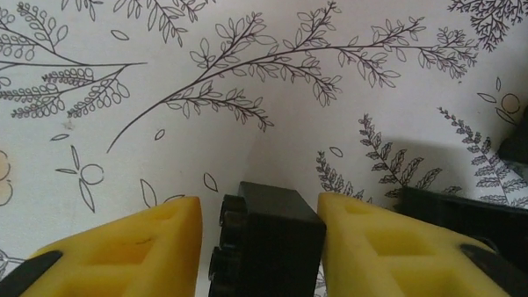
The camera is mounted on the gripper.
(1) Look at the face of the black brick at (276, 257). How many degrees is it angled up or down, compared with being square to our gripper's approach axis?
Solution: 27 degrees up
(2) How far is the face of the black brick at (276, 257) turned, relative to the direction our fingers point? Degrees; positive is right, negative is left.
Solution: 6
